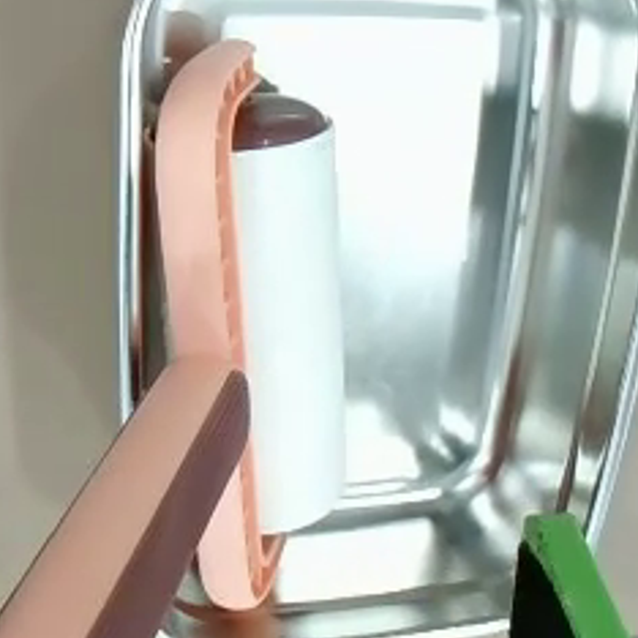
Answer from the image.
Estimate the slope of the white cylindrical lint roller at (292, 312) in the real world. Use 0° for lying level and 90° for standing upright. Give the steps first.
Ends: upper (278, 92); lower (303, 531)
Axis, lower to upper (right, down, forward): (-0.04, -0.90, -0.44)
Up: (0.25, 0.41, -0.88)
Result: 0 deg
